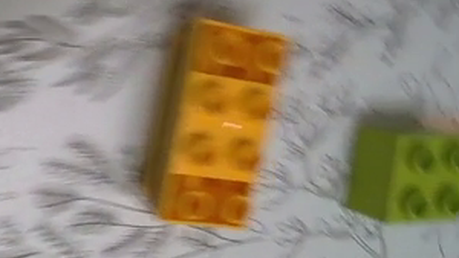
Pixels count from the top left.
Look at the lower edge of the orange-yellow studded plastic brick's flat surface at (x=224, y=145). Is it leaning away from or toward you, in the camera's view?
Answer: Away from me
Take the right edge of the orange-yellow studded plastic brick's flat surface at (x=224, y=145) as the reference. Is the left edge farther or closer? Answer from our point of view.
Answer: Closer
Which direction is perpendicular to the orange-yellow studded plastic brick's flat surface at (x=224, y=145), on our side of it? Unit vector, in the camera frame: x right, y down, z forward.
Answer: x=0.52, y=0.17, z=-0.84
